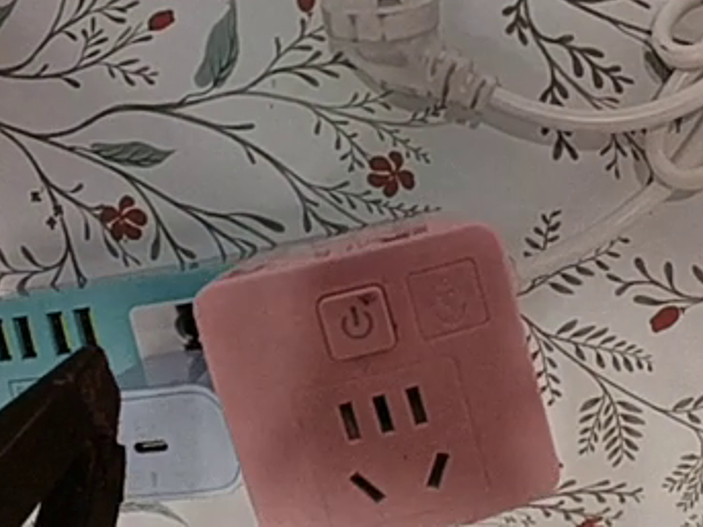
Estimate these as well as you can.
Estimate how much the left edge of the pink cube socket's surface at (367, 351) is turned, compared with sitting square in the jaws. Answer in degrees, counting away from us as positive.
-1
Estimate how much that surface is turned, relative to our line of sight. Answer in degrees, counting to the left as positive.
2
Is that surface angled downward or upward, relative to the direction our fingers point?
upward
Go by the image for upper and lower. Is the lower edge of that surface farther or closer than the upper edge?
farther
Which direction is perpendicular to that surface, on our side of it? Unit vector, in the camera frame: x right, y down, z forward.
x=-0.06, y=0.12, z=-0.99
